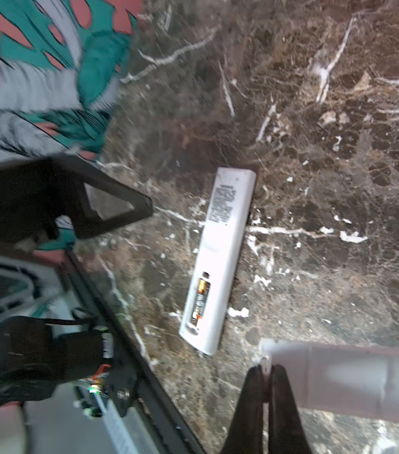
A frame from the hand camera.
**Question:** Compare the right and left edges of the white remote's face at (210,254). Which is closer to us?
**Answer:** Right

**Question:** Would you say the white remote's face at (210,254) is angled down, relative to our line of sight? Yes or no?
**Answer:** No

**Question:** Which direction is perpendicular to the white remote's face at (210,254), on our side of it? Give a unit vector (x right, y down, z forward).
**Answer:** x=-0.78, y=-0.16, z=-0.61

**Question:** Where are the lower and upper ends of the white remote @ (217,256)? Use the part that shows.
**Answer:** (196,353) and (237,166)

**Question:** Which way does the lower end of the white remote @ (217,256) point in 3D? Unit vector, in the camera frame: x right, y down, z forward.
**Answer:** x=-0.22, y=0.97, z=0.03

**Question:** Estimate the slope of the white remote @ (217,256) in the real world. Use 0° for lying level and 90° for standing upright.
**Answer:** 0°

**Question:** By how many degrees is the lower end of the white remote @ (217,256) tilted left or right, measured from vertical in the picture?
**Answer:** 12° left

